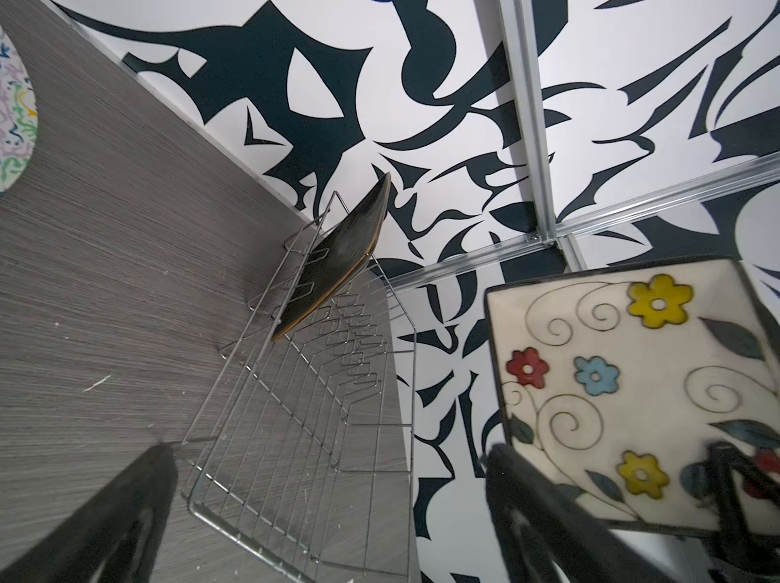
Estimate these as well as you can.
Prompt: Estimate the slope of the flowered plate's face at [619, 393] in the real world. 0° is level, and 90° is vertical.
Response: 83°

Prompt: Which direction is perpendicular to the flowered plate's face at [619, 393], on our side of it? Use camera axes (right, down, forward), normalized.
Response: (-0.27, -0.24, -0.93)

